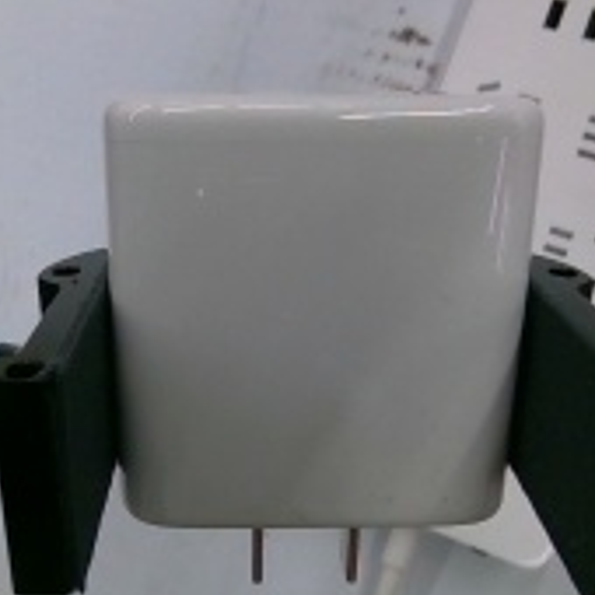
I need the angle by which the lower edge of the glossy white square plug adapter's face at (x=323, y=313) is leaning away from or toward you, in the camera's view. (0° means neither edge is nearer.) 16° away
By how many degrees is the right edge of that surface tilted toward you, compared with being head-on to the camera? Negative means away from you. -6
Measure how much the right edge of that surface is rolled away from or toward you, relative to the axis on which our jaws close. 0°
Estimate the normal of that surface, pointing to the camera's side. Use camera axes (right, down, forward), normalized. [0.07, 0.26, -0.96]
